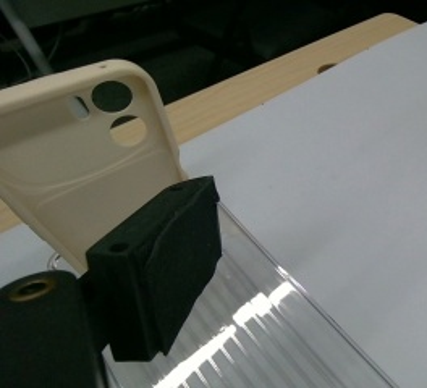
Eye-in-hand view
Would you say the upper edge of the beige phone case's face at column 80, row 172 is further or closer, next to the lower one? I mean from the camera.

Closer.

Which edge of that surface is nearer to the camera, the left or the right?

The left edge.

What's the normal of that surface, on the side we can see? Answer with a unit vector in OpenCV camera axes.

(0.50, 0.53, -0.68)

